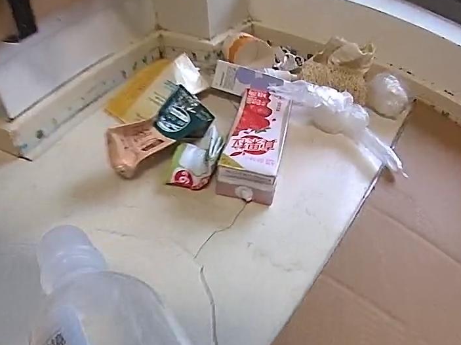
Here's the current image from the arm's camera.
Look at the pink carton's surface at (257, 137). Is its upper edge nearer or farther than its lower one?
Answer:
farther
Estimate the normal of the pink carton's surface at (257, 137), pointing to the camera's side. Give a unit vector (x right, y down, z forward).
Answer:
[0.06, -0.73, -0.68]
